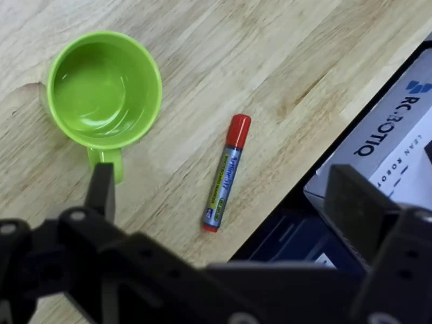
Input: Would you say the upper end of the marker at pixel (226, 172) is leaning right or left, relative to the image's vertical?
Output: Right
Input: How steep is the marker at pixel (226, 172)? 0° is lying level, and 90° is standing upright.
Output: 3 degrees
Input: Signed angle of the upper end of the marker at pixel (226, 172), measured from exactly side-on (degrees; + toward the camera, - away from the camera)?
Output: -2
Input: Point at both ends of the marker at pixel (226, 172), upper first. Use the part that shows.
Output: (243, 114) and (208, 231)
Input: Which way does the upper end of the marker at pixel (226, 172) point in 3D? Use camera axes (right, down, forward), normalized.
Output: x=0.29, y=-0.95, z=0.04
